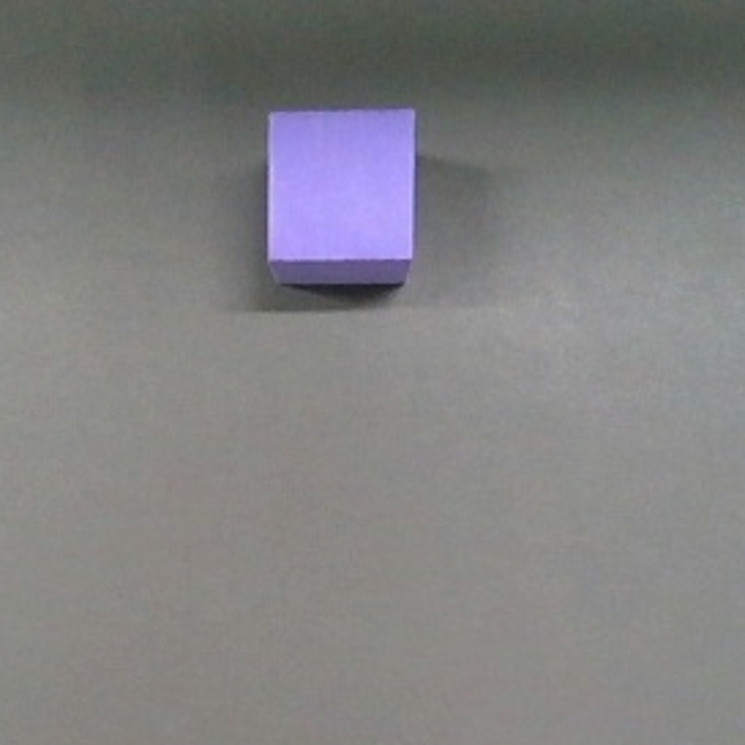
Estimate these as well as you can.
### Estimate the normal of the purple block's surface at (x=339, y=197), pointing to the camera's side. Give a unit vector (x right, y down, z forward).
[0.06, -0.06, -1.00]

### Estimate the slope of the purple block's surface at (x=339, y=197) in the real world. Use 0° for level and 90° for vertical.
3 degrees

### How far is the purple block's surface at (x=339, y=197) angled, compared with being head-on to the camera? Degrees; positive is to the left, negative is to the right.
-2

